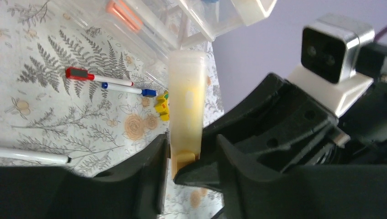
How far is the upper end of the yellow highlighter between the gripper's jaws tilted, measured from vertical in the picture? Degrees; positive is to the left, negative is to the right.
-2
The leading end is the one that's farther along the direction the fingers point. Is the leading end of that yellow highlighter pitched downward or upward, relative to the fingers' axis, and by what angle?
71° up
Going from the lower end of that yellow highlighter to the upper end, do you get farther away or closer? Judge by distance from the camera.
closer
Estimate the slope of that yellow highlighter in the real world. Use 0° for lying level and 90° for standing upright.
29°
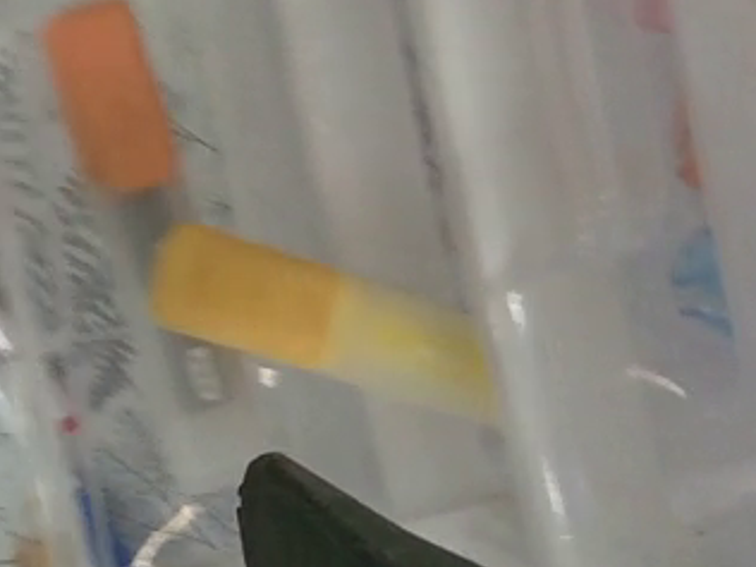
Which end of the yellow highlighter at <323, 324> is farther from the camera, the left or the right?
right
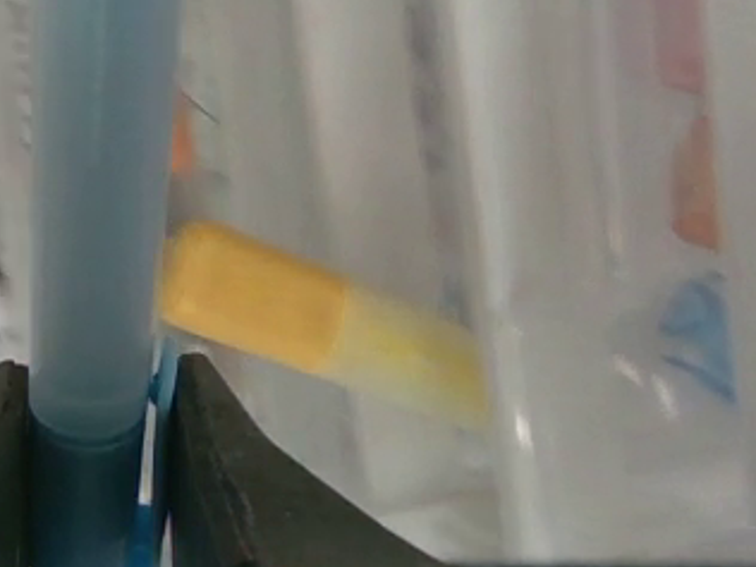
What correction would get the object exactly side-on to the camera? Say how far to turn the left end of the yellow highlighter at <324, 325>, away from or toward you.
turn it 35° away from me
